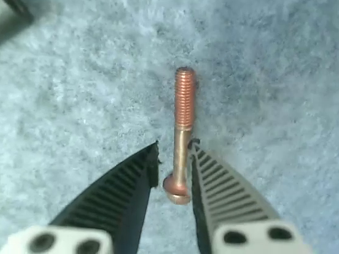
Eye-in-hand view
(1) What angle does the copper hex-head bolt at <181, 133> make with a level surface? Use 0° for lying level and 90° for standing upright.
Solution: 5 deg.
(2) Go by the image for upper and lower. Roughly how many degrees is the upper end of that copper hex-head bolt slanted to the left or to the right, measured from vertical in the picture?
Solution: To the right by 6 deg.
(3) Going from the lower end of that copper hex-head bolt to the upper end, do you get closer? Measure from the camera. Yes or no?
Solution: Yes.
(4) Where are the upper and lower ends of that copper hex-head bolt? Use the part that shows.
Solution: <188, 67> and <174, 203>
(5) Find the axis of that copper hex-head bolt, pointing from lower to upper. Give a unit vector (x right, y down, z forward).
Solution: (0.07, -0.88, -0.46)
